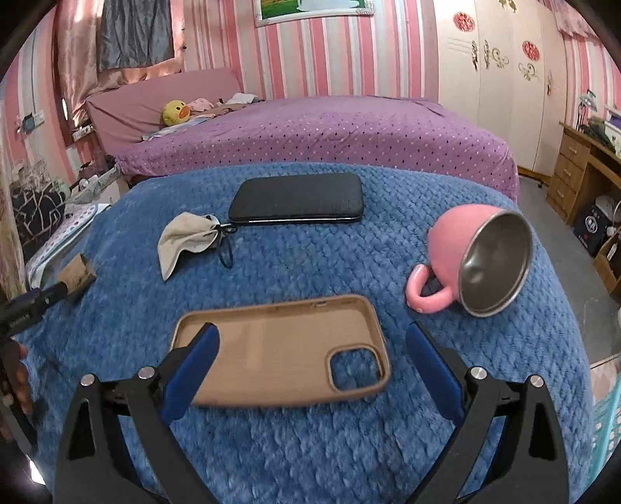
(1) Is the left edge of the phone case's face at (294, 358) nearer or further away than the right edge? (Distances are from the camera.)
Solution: further away
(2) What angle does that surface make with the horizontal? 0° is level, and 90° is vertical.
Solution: 0 degrees
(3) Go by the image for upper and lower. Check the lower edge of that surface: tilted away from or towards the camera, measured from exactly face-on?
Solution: towards
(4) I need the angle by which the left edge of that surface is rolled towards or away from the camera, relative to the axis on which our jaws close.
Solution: 5 degrees away
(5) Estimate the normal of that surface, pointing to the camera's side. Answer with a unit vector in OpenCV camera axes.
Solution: [-0.09, -0.75, -0.65]
